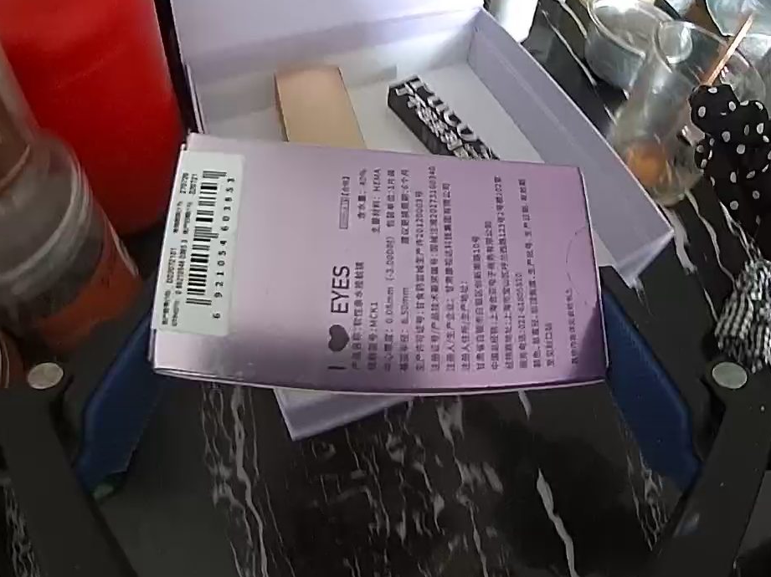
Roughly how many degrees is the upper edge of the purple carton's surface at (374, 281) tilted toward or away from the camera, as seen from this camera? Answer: Away from the camera by 14°.
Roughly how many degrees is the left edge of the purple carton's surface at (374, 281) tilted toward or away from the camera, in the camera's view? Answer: Toward the camera by 8°.
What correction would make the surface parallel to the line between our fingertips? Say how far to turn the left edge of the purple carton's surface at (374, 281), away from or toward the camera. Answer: Turn it away from the camera by 8°.
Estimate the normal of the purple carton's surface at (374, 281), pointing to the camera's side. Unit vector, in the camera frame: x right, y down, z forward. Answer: (0.15, -0.22, -0.96)
